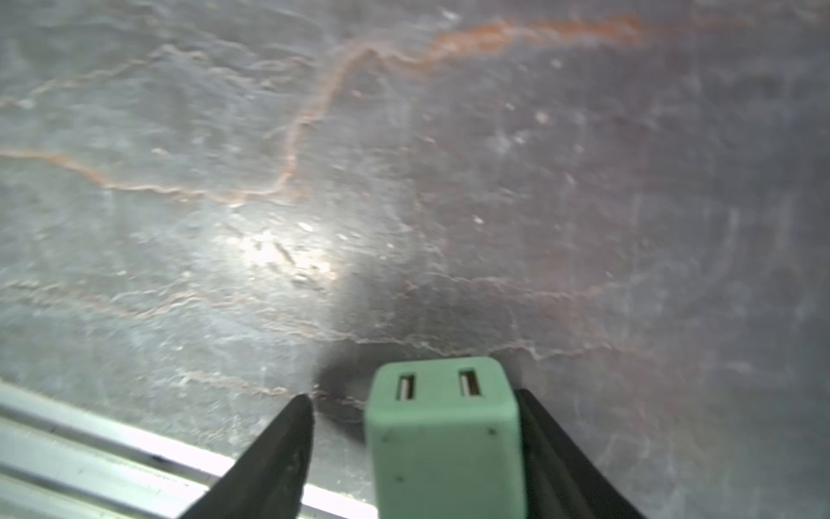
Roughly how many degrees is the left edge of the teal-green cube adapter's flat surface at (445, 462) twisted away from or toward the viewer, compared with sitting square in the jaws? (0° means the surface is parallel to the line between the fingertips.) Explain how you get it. Normal (right, down, forward): [-0.01, 0.15, -0.99]
Line between the fingertips: [1.00, 0.01, 0.02]
Result: Away from the viewer by 2°
